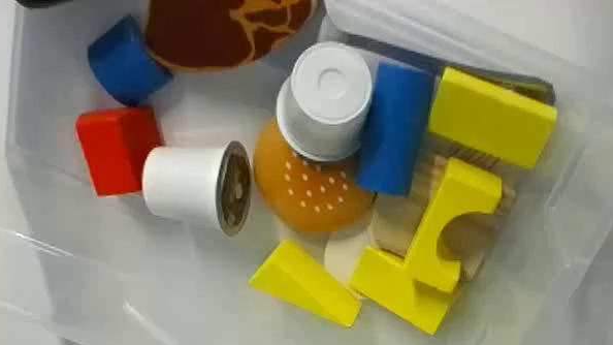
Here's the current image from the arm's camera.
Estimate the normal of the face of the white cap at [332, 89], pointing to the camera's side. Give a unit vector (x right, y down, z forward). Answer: [0.05, -0.22, -0.97]
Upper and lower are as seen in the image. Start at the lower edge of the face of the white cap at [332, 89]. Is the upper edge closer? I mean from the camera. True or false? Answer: false
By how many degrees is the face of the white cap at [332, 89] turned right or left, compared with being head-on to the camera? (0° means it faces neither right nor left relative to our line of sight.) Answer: 5 deg right
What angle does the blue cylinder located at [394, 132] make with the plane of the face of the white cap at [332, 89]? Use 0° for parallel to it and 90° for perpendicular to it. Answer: 20 deg
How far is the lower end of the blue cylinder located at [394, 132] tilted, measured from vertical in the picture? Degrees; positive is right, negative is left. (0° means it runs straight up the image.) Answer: -12
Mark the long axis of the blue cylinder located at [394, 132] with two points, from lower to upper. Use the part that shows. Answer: [380, 193] and [408, 67]
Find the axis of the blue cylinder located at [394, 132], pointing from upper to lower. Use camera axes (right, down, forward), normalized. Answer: [-0.19, 0.97, 0.13]
